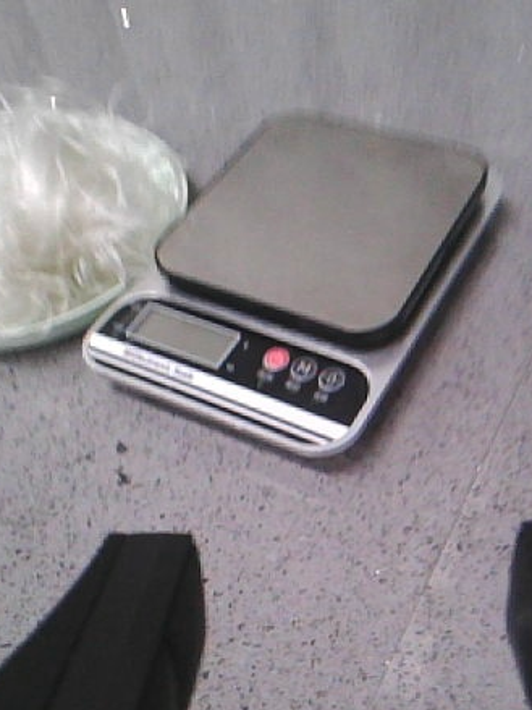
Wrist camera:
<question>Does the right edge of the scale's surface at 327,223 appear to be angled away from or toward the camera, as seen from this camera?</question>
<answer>Toward.</answer>
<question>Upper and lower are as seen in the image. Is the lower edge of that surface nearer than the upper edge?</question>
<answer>Yep.</answer>
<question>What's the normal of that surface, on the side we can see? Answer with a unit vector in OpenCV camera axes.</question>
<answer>(-0.16, -0.64, -0.75)</answer>
